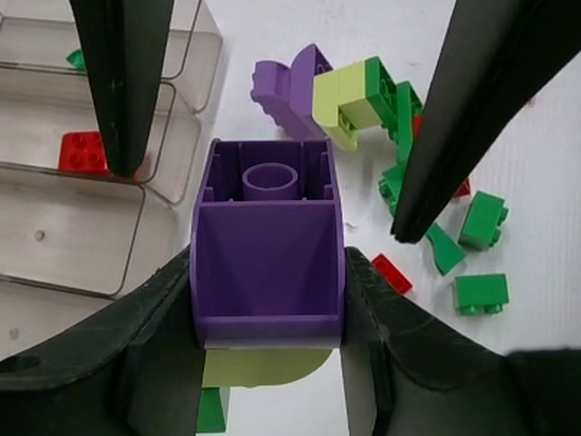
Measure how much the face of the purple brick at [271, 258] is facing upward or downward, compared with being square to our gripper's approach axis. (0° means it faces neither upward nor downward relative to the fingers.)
up by 35 degrees
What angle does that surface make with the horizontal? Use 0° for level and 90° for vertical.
33 degrees
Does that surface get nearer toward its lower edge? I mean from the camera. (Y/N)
N
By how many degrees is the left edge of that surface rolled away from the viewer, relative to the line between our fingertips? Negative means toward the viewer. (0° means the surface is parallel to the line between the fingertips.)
1
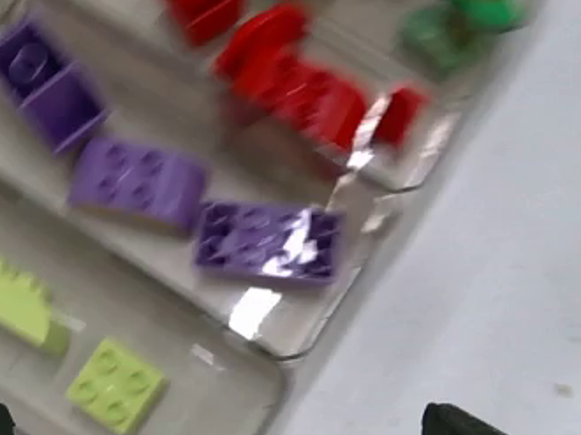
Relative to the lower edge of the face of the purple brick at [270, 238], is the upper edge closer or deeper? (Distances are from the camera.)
deeper
